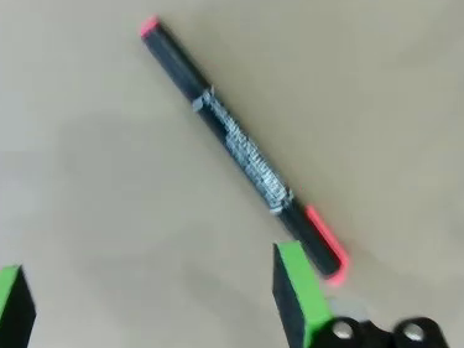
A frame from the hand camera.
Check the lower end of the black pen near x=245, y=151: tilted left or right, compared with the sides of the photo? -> right
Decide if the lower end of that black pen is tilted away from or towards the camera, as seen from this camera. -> away
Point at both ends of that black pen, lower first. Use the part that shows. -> x=344, y=280 and x=142, y=25
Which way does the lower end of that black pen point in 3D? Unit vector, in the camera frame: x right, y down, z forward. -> x=0.60, y=0.73, z=0.31
